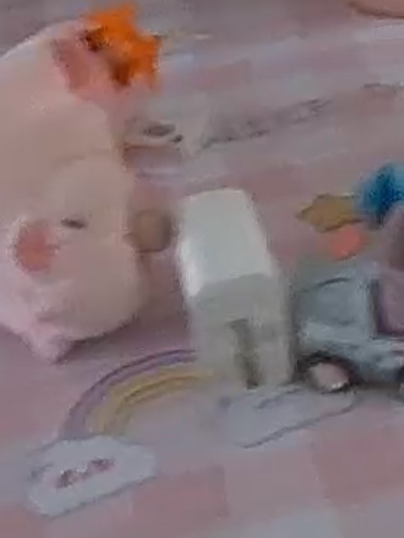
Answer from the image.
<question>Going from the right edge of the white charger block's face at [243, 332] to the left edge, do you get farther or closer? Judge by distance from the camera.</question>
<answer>Closer.</answer>
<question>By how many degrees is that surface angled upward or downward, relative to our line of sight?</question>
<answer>33° downward.</answer>
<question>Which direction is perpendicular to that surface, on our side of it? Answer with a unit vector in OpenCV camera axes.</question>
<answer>x=0.17, y=0.49, z=-0.86</answer>
